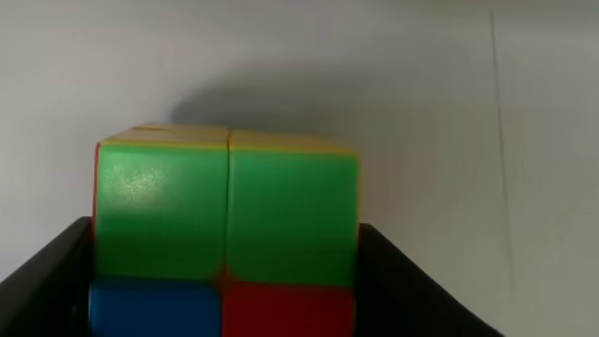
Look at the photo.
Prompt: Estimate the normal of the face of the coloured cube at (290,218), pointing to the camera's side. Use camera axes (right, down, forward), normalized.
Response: x=0.18, y=0.15, z=-0.97

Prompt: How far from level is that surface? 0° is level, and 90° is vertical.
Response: 13°

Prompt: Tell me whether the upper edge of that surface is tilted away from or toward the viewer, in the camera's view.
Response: toward

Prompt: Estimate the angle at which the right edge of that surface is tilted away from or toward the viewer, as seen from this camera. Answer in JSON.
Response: {"direction": "away", "degrees": 9}

